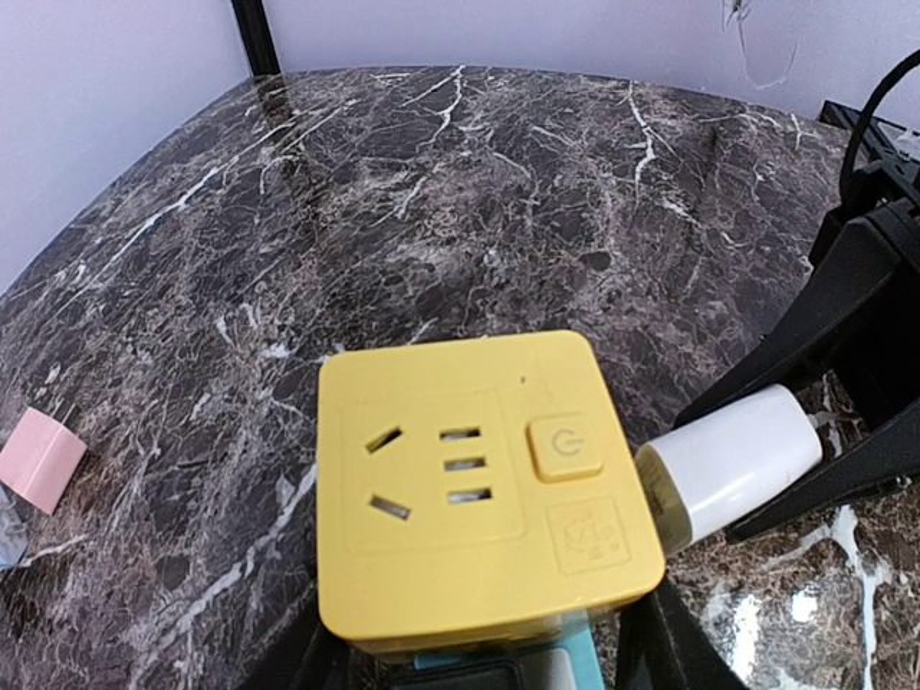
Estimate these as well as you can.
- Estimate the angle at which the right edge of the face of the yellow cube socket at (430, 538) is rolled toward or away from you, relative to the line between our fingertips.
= 1° away.
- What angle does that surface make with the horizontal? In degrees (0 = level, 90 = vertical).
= 5°.
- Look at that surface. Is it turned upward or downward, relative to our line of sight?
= Up.
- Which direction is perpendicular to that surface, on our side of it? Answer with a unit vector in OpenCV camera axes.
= (0.01, -0.64, -0.77)
